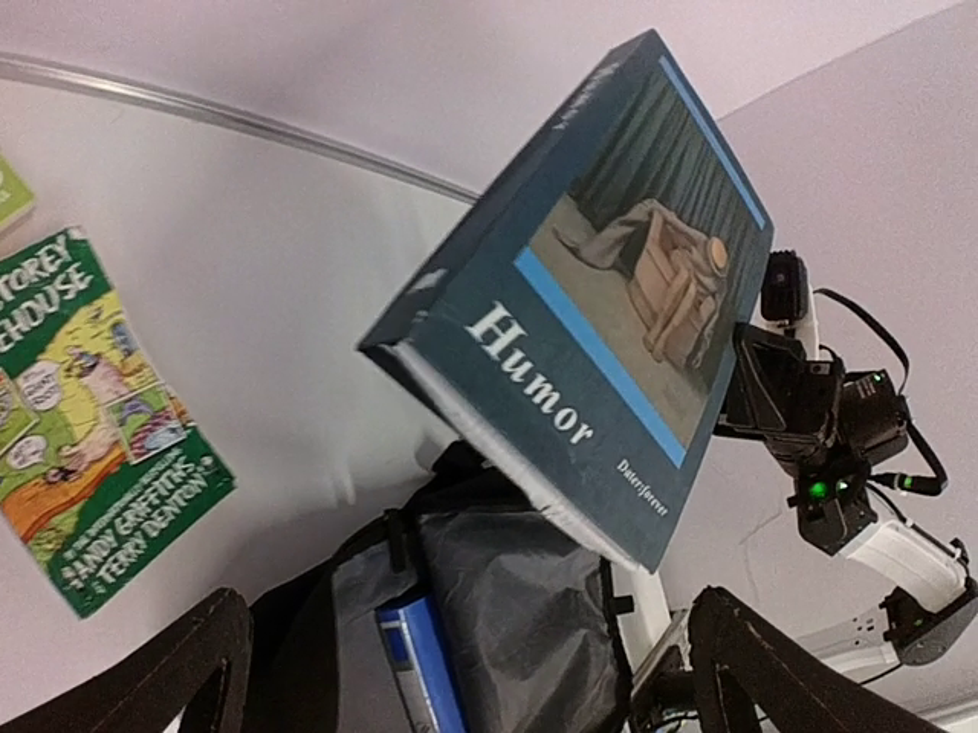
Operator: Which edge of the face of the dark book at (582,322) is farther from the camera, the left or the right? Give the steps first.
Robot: Normal (right, down, forward): x=0.60, y=-0.05, z=-0.80
Result: Right.
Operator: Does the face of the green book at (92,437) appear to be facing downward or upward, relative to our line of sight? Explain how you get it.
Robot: Normal (right, down, forward): x=0.75, y=-0.31, z=-0.59
Result: Up.
